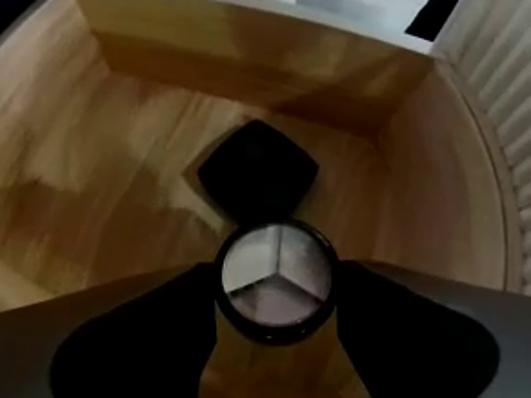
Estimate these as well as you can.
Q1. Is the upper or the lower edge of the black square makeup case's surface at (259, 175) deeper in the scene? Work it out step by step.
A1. Normal (right, down, forward): (0.10, -0.26, -0.96)
Result: the upper edge

